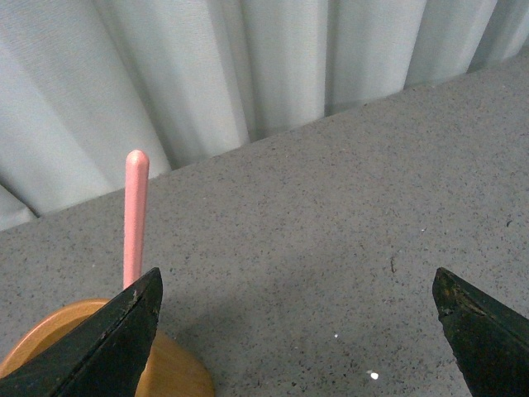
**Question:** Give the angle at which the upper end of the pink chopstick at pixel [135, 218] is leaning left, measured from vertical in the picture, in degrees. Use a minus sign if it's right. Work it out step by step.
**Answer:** Ends: upper [139, 150]; lower [131, 287]
Result: -3

